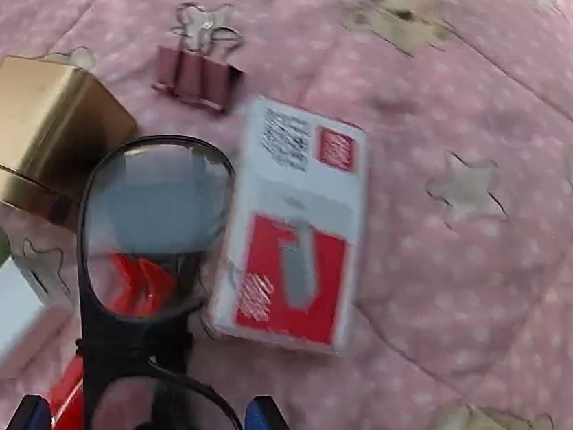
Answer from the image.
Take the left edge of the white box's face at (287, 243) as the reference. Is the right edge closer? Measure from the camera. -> Nope.
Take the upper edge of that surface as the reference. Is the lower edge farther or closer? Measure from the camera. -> Closer.
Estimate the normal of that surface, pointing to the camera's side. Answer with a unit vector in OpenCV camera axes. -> x=0.41, y=-0.27, z=-0.87
